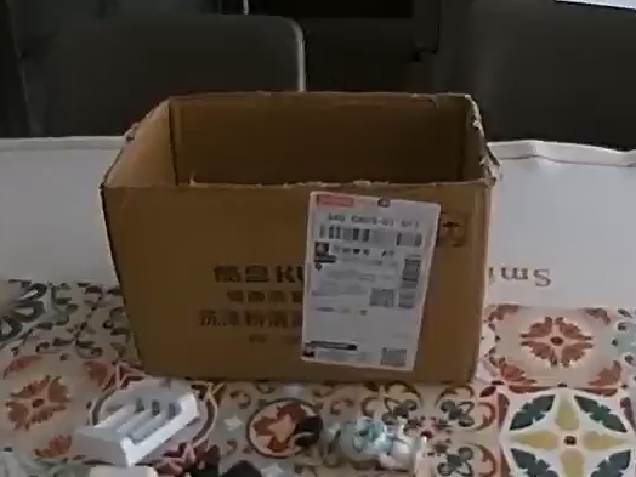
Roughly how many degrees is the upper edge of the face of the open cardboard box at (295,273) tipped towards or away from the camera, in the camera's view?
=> 35° towards.
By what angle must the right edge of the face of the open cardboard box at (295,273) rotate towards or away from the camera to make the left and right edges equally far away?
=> Turn it 8° away from the camera.
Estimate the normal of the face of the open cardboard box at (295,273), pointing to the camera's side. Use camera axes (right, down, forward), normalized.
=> [-0.09, 0.53, -0.84]
